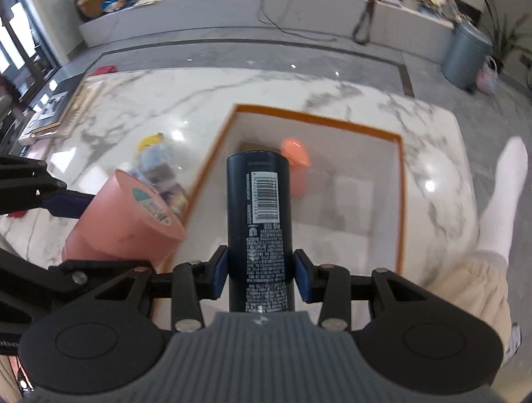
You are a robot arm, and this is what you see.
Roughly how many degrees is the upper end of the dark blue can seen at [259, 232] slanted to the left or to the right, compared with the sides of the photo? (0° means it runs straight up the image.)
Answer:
1 degree left.
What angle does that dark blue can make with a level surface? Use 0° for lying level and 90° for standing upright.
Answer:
17 degrees.
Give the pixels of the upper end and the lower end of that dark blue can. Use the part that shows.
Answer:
[258, 150] and [261, 312]
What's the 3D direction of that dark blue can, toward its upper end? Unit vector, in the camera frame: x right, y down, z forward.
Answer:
x=-0.03, y=-0.98, z=0.18
